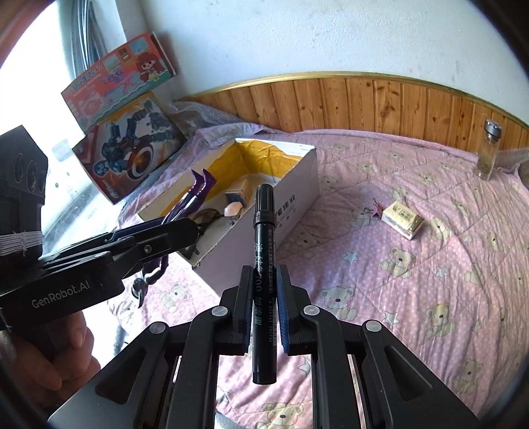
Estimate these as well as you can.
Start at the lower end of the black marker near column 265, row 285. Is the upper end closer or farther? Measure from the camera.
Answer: Farther.
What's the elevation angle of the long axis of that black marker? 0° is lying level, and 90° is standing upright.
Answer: 13 degrees.
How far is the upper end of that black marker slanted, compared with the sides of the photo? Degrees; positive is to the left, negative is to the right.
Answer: 1
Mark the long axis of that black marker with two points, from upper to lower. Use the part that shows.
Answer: column 263, row 184 and column 266, row 384
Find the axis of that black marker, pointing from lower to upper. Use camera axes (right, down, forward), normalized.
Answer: [-0.02, -0.84, 0.55]
